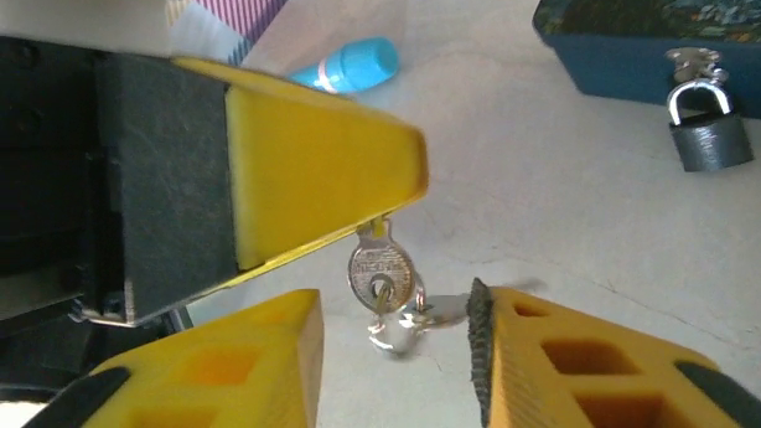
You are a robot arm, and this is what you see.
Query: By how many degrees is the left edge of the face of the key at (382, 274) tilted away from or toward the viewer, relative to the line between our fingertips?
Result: away by 14 degrees
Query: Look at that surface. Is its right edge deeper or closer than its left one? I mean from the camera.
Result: closer
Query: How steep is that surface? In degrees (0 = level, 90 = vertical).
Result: 39 degrees
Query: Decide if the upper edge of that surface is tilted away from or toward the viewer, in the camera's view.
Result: toward
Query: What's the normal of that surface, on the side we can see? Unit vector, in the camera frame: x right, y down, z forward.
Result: [-0.27, 0.22, -0.94]
